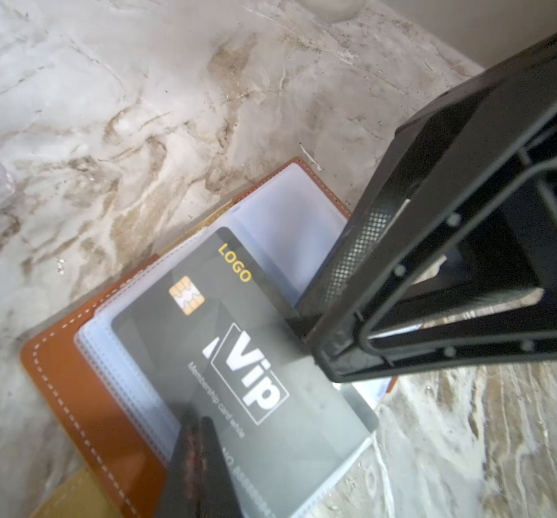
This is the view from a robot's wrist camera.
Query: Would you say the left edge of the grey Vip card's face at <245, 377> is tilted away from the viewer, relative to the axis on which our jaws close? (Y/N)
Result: N
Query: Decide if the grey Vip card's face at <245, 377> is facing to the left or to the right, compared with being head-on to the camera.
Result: Right.
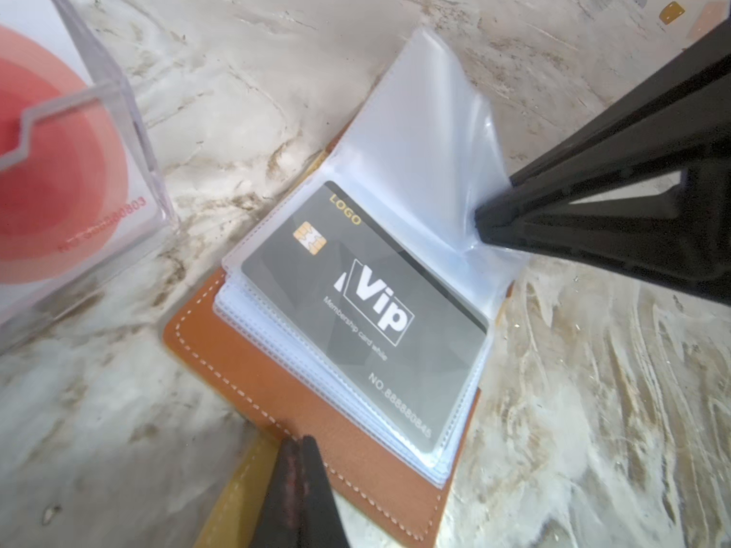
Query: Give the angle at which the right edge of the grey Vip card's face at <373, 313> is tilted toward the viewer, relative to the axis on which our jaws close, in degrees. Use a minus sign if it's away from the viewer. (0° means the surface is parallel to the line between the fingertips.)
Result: -14
